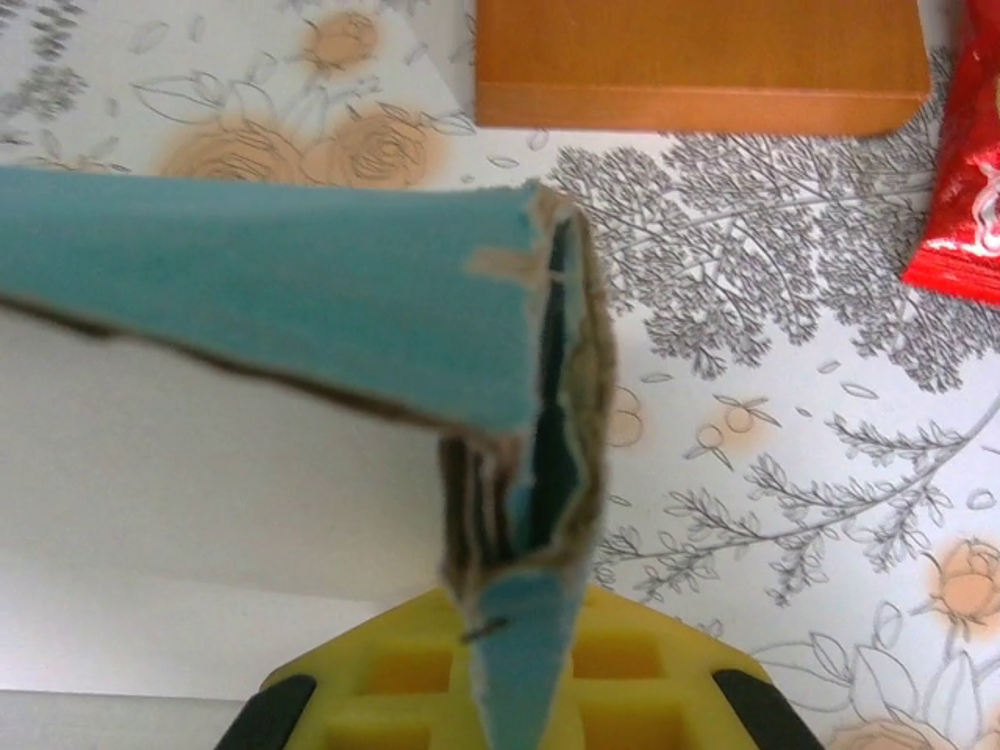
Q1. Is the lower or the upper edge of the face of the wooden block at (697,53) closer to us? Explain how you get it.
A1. Normal (right, down, forward): (0.01, -0.23, -0.97)
Result: The lower edge

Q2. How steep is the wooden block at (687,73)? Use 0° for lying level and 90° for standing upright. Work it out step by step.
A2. Ends: right (934,75); left (477,71)
Axis, left to right (right, down, forward): (1.00, 0.00, 0.01)
Up: (0.02, -0.23, -0.97)
Result: 1 deg

